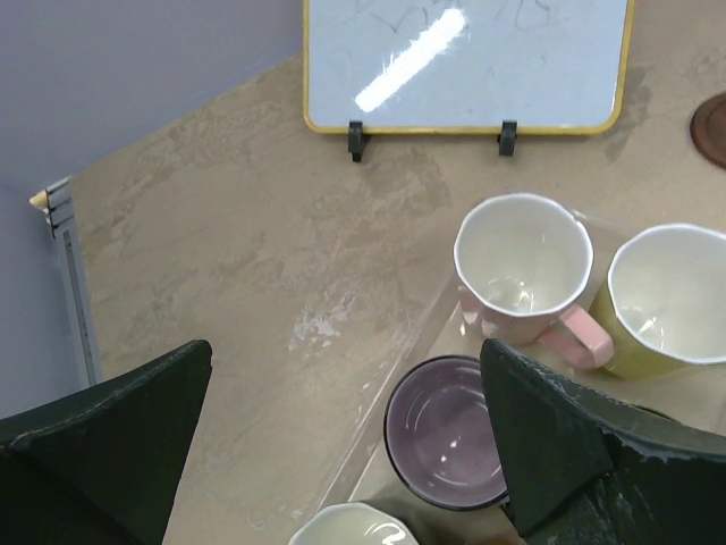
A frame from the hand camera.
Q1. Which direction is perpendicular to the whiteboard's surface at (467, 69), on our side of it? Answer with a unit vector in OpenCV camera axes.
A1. [-0.27, 0.18, -0.95]

